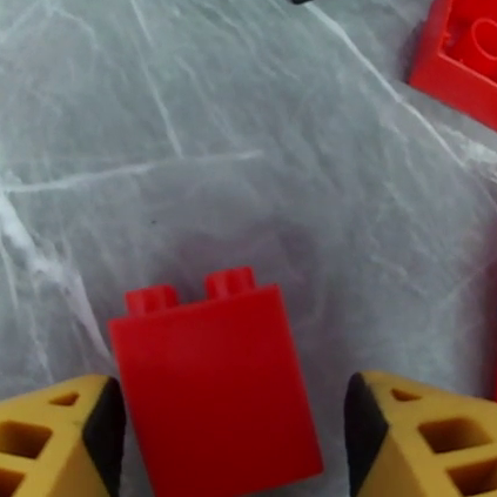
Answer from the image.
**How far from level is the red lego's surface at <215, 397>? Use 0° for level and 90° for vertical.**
1°

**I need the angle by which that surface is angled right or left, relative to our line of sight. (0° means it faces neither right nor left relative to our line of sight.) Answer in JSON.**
{"direction": "right", "degrees": 1}

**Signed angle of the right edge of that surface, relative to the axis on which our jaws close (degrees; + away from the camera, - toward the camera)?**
3

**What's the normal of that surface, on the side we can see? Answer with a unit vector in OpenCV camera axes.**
[0.07, -0.11, -0.99]

